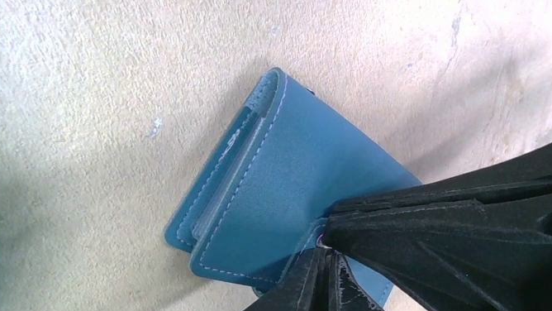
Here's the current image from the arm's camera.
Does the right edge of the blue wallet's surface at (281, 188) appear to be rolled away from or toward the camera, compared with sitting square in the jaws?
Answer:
away from the camera
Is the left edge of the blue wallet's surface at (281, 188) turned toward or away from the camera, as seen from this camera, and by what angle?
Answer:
toward the camera by 30 degrees
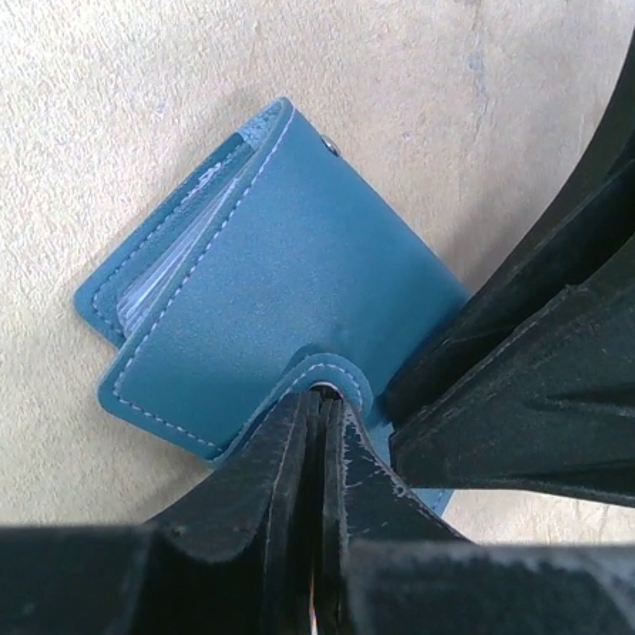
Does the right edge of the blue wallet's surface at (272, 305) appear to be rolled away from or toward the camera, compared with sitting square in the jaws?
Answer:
away from the camera
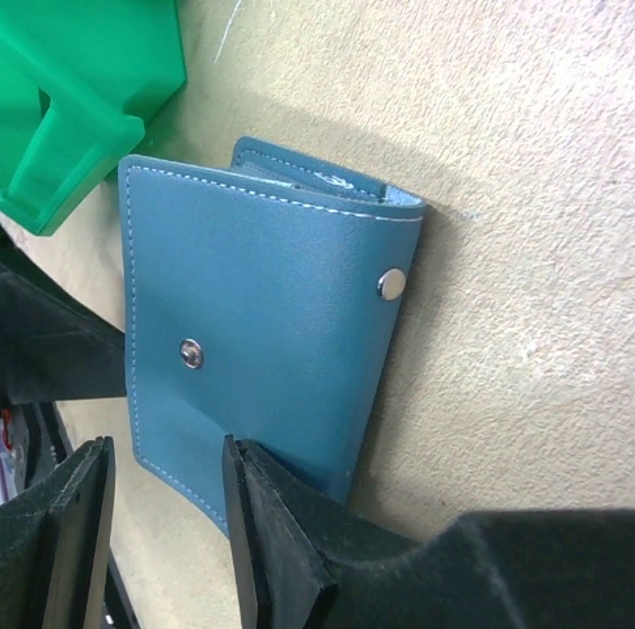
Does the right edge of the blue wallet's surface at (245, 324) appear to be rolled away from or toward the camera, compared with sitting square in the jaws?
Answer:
toward the camera
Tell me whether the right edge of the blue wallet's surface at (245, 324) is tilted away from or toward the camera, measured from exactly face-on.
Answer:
toward the camera
